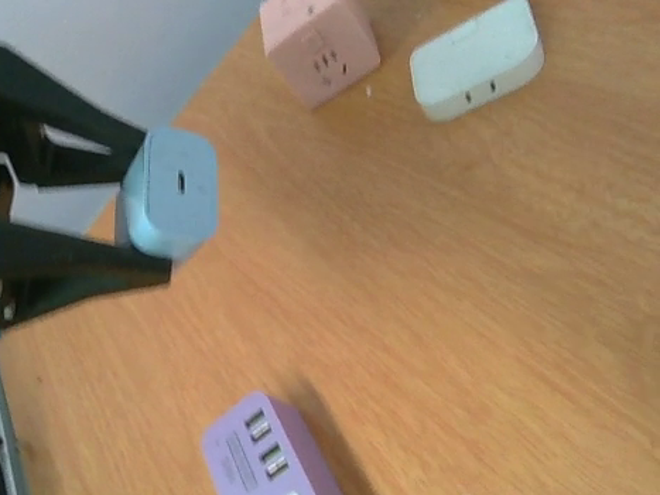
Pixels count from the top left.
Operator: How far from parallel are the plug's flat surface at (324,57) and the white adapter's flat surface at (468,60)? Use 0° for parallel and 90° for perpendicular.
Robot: 89°.
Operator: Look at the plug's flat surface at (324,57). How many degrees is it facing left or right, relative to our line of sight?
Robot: Right by 11°.
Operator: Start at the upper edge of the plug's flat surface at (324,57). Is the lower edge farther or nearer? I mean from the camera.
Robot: Farther.
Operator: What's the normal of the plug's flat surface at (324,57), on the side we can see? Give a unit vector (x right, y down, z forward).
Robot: [0.14, 0.77, -0.62]
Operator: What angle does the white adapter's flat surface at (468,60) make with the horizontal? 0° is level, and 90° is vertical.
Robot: 1°.
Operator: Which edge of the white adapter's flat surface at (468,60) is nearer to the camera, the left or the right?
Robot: Right.
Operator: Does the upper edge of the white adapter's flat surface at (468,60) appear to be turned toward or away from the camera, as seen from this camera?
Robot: Away.
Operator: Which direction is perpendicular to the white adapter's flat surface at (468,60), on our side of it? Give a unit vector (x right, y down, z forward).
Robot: [-0.49, -0.50, -0.71]
